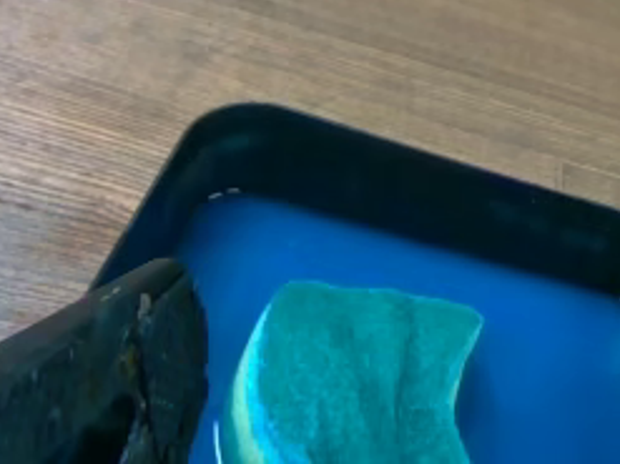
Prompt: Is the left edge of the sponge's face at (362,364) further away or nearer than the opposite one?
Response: nearer

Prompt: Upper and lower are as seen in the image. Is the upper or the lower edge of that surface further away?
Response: upper

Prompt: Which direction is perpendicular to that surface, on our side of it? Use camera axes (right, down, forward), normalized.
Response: x=0.21, y=-0.62, z=-0.75

